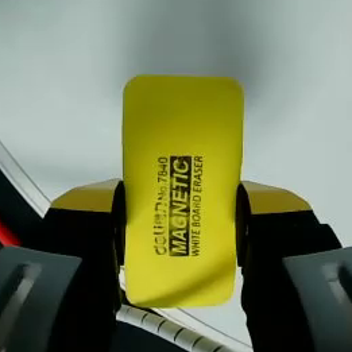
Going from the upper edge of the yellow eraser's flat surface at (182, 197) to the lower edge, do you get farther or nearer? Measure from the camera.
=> farther
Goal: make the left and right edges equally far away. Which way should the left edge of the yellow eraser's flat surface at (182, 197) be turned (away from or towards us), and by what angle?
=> turn it 2° away from us
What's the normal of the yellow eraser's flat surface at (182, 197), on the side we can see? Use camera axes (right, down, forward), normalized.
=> [0.01, 0.19, -0.98]
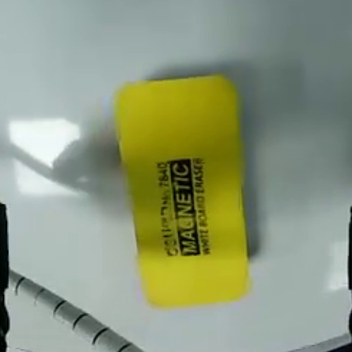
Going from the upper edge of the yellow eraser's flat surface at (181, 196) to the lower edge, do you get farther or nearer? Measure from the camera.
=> farther
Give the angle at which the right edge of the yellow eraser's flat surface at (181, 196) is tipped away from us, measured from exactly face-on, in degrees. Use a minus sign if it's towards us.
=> -2
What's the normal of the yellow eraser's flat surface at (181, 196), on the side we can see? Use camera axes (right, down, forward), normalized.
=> [-0.05, 0.29, -0.96]
